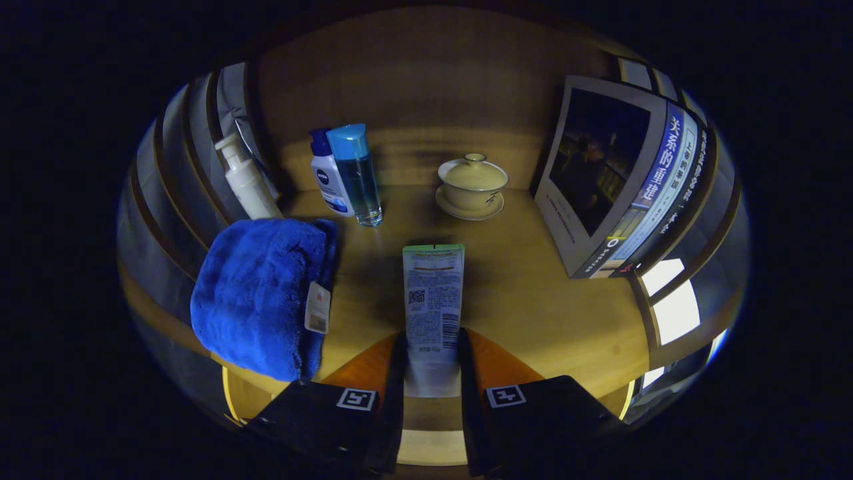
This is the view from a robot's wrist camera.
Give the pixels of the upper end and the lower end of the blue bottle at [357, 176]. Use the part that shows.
[343, 126] and [374, 226]
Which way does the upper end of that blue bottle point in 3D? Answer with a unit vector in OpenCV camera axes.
[-0.04, -0.62, -0.79]
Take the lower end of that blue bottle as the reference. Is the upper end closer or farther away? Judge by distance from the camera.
closer
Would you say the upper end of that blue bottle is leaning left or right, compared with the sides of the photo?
left
